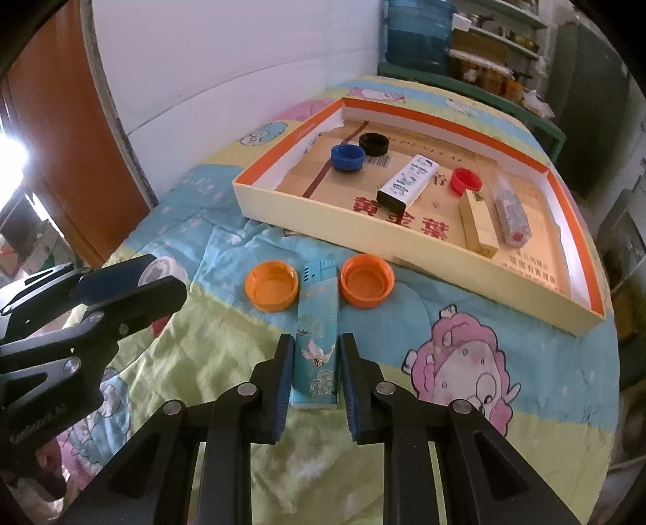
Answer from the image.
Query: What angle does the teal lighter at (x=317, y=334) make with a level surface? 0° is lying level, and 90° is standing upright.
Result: 1 degree
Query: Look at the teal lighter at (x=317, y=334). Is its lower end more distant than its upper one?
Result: nope
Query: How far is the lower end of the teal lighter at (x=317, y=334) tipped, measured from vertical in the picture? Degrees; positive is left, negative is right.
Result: 1
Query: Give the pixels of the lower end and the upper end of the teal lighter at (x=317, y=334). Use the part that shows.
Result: (x=315, y=408) and (x=318, y=259)
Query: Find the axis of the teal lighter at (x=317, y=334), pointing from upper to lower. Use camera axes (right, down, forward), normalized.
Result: x=-0.01, y=0.81, z=-0.59
